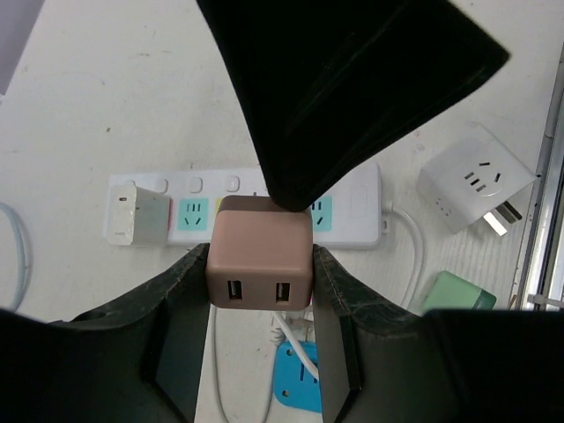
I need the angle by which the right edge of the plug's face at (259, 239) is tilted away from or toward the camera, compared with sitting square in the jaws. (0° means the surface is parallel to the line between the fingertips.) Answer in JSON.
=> {"direction": "away", "degrees": 1}
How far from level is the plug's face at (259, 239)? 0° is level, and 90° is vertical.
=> 36 deg
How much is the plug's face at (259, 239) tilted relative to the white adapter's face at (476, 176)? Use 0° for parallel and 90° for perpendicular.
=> 35 deg
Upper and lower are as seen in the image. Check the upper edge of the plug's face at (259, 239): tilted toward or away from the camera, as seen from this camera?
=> away
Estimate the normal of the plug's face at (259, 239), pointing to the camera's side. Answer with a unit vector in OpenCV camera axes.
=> (0.02, -0.70, -0.71)
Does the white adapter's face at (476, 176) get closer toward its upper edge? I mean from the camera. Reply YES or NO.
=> NO
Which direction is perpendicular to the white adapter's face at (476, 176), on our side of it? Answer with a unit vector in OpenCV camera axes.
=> (-0.27, -0.22, -0.94)
